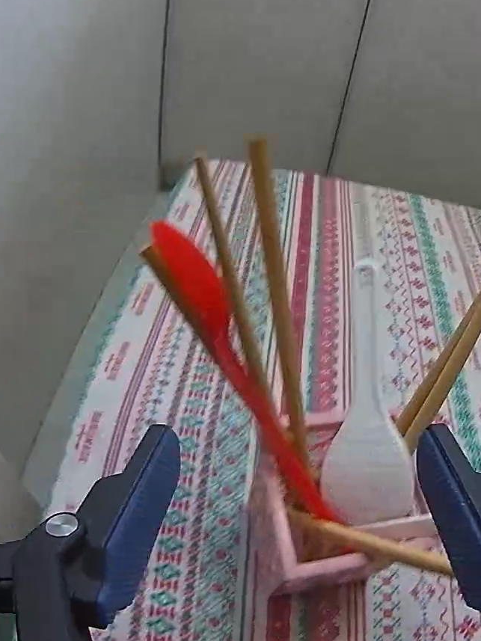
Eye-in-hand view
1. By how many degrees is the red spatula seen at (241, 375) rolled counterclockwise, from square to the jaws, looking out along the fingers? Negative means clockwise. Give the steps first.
Ends: lower (326, 529); upper (163, 217)
Axis, upper to lower (right, down, forward): [0.43, 0.87, 0.24]
Fingers: [0.12, -0.28, 0.95]
Result: 24
